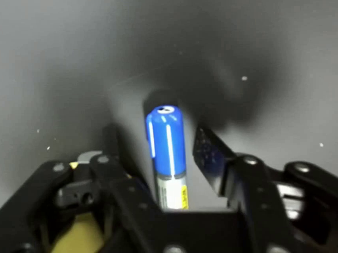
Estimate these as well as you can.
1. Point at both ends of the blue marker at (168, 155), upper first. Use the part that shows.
(162, 105) and (174, 210)
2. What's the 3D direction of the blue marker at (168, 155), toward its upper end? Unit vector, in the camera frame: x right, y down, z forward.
(-0.10, -0.91, -0.40)
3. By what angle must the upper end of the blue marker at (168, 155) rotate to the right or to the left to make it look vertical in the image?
turn it 7 degrees right
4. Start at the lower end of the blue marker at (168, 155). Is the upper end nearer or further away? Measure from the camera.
nearer
